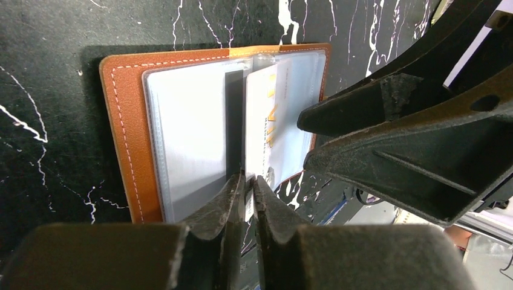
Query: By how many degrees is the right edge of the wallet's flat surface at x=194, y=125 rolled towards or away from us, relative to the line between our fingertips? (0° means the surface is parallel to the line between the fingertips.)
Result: 46 deg away
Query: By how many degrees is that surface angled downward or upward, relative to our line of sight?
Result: 20 deg down
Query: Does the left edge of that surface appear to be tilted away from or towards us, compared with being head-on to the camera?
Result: Towards
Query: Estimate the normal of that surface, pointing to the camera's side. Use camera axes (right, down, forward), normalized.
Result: (0.73, 0.33, -0.60)
